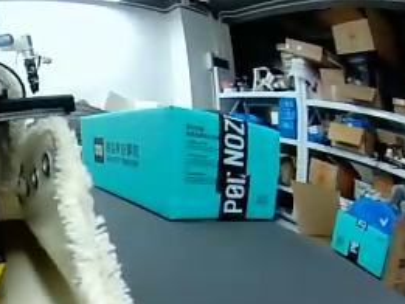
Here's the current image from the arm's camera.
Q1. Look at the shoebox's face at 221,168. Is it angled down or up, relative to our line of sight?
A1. Down

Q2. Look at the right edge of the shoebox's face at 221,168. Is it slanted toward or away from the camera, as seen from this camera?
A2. Away

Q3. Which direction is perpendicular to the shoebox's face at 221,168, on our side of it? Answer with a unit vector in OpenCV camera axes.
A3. [0.63, 0.09, -0.77]

